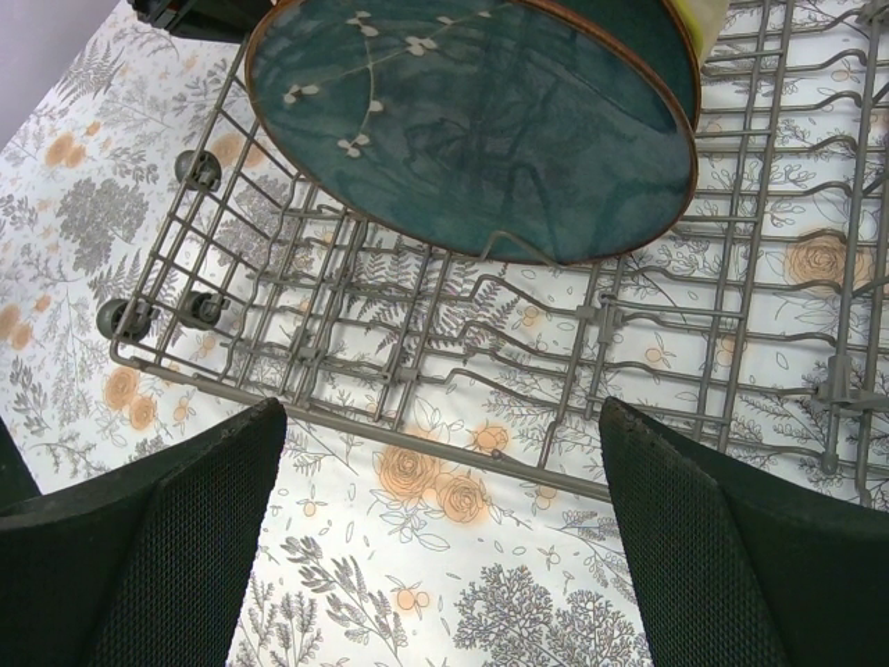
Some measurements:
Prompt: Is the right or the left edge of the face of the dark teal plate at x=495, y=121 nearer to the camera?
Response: right

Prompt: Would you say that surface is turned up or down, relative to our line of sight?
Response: down

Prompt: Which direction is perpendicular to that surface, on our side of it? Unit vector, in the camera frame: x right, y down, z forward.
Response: [-0.27, 0.93, -0.25]

